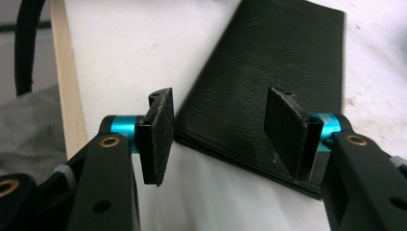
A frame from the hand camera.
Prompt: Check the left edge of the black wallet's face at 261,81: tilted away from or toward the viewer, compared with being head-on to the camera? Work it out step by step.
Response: Normal (right, down, forward): x=0.12, y=-0.53, z=-0.84
Result: toward the viewer

